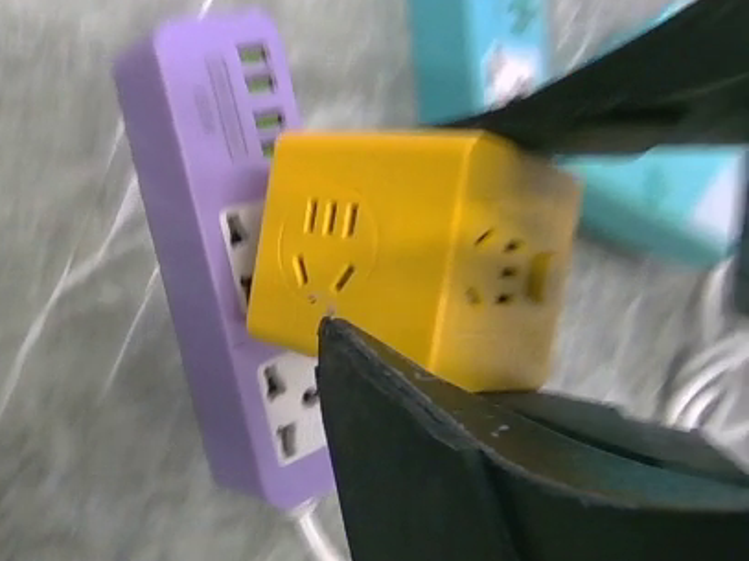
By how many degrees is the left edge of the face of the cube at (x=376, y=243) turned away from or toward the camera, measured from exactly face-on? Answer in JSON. {"direction": "away", "degrees": 33}
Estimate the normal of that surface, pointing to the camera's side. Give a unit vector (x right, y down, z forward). (-0.55, -0.05, -0.84)
